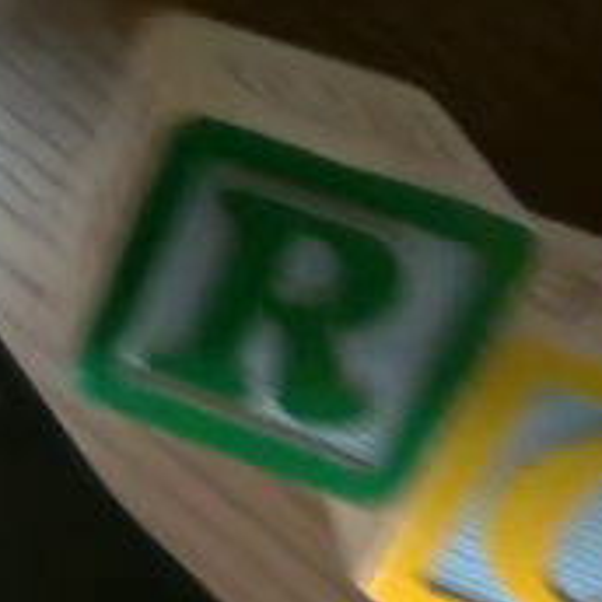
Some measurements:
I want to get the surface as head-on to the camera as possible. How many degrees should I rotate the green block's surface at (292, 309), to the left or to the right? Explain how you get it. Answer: Normal (right, down, forward): [0.24, 0.38, -0.89]
Result: Turn it left by 14 degrees
